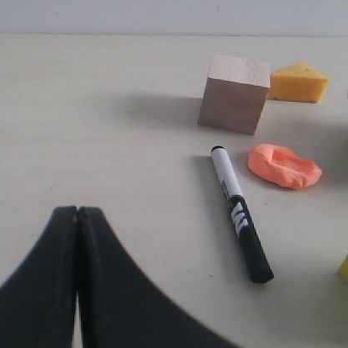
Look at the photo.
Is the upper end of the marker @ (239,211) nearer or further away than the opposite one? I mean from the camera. further away
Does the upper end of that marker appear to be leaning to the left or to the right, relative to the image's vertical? left
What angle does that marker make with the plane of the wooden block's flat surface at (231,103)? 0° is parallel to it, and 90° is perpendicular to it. 74 degrees
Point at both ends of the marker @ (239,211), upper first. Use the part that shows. (216,146) and (263,283)
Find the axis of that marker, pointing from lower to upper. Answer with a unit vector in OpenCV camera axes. x=-0.11, y=-0.67, z=0.74
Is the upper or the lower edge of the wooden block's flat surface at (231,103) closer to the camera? upper
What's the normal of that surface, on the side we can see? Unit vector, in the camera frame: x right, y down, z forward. x=-0.16, y=0.64, z=-0.76
